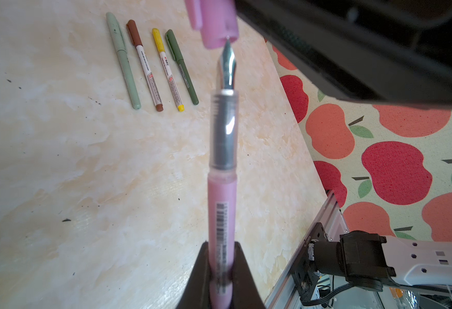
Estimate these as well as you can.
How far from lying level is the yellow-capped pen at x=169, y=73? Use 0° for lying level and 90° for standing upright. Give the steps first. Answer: Ends: upper x=153, y=28; lower x=181, y=111
Axis, lower to upper (right, down, forward): (-0.34, -0.94, 0.04)
Up: (0.66, -0.30, -0.69)
Result: 1°
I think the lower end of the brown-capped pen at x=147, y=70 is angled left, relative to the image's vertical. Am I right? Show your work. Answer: Ends: lower x=161, y=111; upper x=129, y=20
Result: Nope
